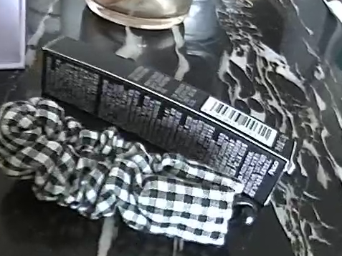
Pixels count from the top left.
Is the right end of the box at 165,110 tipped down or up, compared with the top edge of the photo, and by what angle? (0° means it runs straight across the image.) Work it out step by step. Ends: right 287,170; left 38,61
Result: 24° down
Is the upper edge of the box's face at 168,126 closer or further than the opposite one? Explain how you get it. Normal (right, down, forward): [-0.38, 0.44, -0.81]
Result: closer
